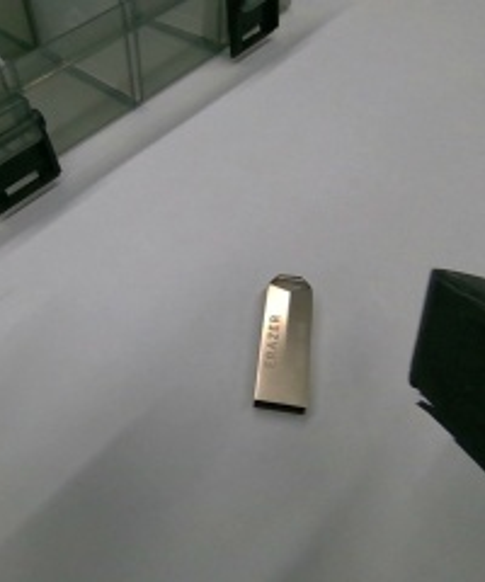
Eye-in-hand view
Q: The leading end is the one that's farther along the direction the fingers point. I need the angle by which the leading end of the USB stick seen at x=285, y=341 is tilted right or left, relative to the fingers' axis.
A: 15 deg right
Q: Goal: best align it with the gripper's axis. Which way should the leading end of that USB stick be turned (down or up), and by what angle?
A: turn it 37 deg down
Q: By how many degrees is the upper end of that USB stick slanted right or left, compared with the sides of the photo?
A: 4 deg right
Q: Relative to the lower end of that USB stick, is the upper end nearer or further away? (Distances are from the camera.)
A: further away
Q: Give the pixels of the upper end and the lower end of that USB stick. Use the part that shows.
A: x=290, y=275 and x=280, y=408
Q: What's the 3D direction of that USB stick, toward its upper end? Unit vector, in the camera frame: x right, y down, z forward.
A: [0.11, -0.80, 0.59]
